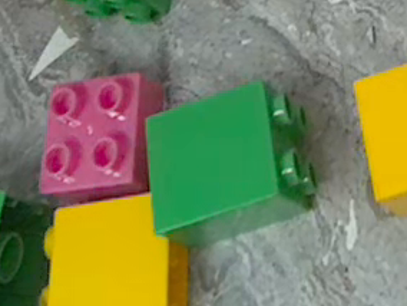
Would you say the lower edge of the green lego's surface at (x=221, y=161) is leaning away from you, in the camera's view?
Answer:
no
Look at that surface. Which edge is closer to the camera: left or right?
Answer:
the right edge
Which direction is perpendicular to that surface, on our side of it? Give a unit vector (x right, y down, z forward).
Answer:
[-0.39, -0.19, -0.90]
